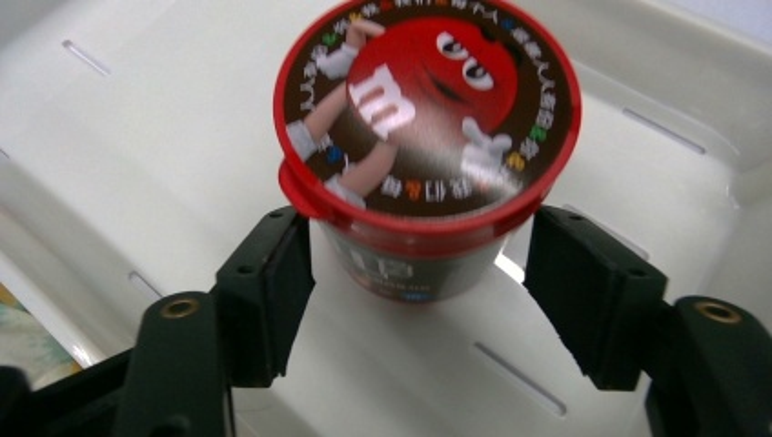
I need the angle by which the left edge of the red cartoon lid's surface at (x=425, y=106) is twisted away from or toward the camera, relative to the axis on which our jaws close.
Away from the camera by 3°
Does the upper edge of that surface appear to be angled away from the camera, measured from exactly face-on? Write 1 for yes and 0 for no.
1
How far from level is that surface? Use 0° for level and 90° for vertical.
4°
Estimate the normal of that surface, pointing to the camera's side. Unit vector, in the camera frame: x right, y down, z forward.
x=-0.05, y=-0.28, z=-0.96
